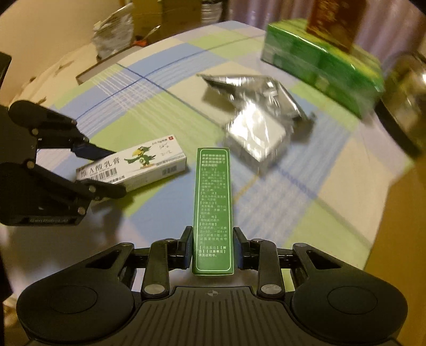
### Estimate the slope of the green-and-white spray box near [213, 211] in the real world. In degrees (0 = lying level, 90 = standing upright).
0°

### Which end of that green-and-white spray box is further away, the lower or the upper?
The upper end

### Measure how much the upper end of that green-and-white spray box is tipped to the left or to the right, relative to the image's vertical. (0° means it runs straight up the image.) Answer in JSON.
{"direction": "none", "degrees": 0}

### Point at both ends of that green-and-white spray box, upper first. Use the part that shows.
[213, 148] and [213, 275]

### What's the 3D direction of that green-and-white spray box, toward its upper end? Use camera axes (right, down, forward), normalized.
[0.00, -0.86, 0.52]

